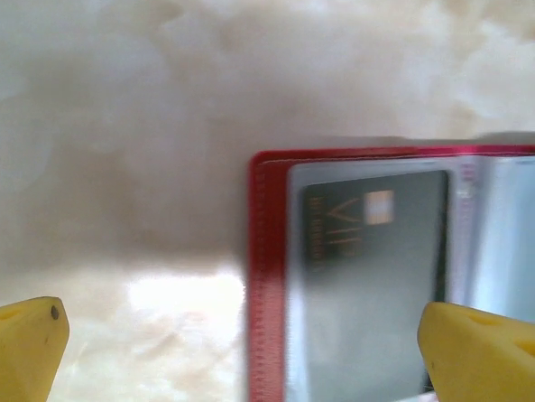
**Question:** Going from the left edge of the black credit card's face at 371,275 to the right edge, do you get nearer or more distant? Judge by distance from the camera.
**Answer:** More distant

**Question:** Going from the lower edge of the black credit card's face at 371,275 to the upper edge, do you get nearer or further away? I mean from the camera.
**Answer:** Nearer

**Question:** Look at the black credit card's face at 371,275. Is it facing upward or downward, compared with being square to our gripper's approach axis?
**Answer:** Up

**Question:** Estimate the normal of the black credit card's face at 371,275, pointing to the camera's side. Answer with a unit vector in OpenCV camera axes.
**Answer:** x=0.21, y=0.31, z=-0.93

